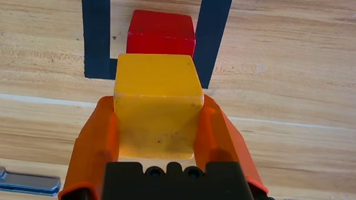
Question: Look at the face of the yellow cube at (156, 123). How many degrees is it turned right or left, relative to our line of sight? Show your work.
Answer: Normal (right, down, forward): (0.08, 0.59, -0.80)
Result: right by 1 deg

